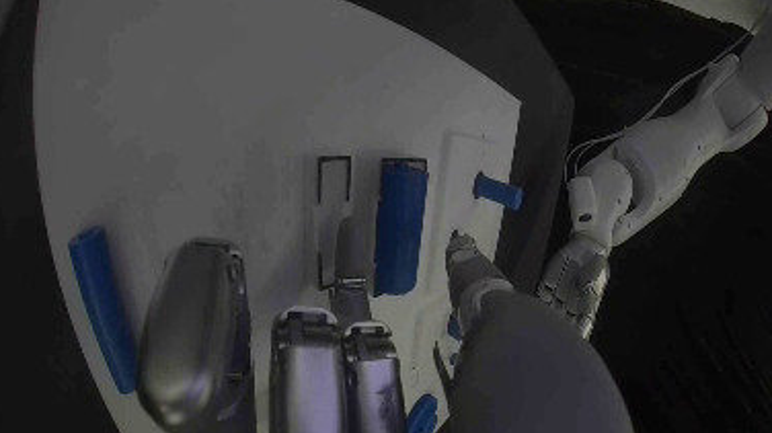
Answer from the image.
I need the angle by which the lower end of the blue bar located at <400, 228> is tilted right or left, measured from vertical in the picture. Left by 6°
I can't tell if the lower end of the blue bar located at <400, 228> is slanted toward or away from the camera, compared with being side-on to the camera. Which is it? Away from the camera
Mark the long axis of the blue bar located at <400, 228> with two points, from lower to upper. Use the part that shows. <392, 299> and <408, 156>
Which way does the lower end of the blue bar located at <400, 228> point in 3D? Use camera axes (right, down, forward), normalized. [-0.11, 0.95, 0.28]
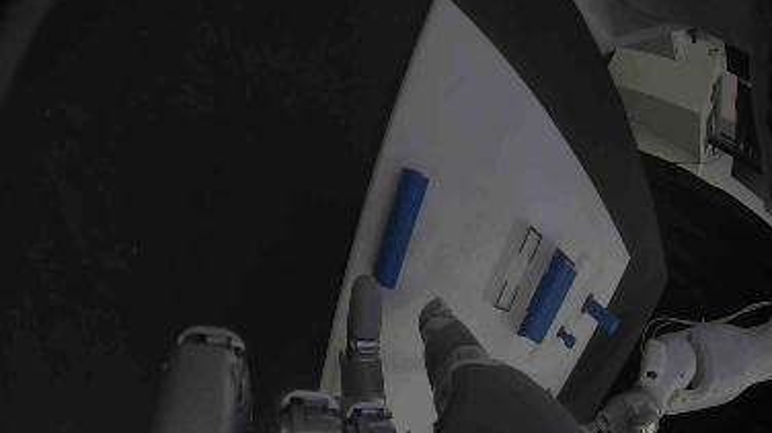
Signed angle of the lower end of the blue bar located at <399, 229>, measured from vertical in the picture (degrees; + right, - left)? -17
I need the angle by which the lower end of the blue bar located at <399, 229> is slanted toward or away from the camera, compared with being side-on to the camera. Away from the camera by 7°
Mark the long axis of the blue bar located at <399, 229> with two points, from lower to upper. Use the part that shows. <382, 287> and <416, 171>
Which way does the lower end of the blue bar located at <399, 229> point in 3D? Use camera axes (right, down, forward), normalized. [-0.33, 0.94, 0.10]
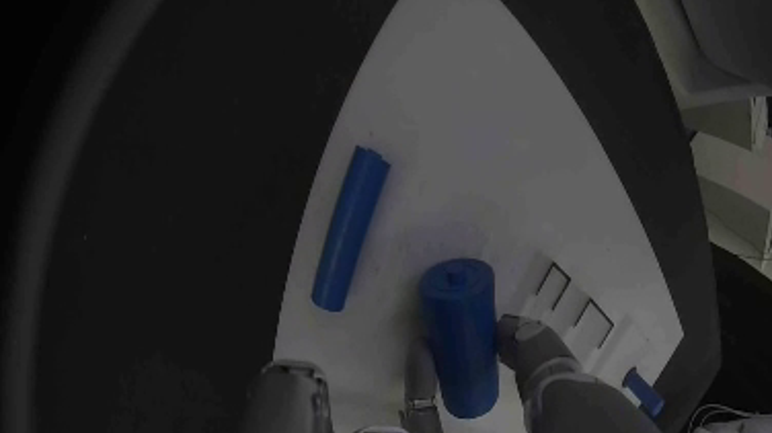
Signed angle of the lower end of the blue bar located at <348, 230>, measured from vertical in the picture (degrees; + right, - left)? -18
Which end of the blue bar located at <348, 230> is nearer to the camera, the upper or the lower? The upper end
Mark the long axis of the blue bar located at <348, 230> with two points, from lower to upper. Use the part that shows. <326, 310> and <375, 152>
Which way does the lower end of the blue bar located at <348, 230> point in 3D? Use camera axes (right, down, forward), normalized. [-0.40, 0.91, 0.08]
